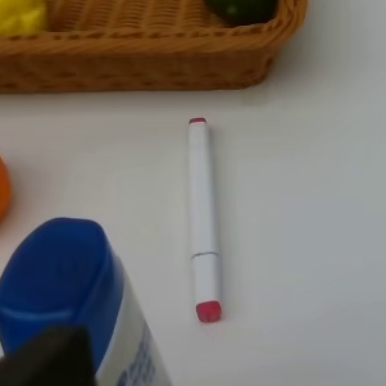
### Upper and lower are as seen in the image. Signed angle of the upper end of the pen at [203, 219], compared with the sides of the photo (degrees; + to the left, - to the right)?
3

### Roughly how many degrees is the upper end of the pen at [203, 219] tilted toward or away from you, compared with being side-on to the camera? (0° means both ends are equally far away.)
away from me by 42 degrees

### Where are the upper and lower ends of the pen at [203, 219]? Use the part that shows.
[197, 118] and [209, 322]

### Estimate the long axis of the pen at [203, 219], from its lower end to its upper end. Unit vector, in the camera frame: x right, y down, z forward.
x=-0.04, y=-0.73, z=0.69

